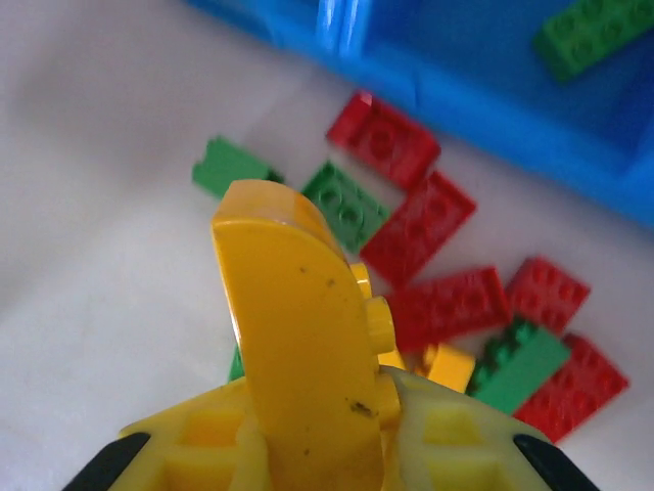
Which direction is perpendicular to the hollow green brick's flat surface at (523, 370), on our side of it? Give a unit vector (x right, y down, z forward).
[-0.15, -0.02, -0.99]
